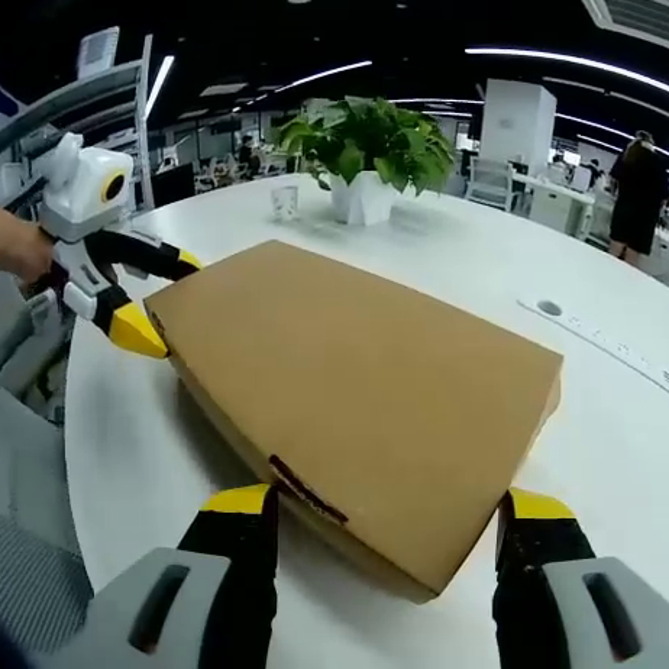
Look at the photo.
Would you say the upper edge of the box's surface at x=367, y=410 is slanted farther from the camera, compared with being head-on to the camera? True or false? true
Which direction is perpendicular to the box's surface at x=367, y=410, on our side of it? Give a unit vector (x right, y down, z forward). (-0.07, -0.80, -0.60)
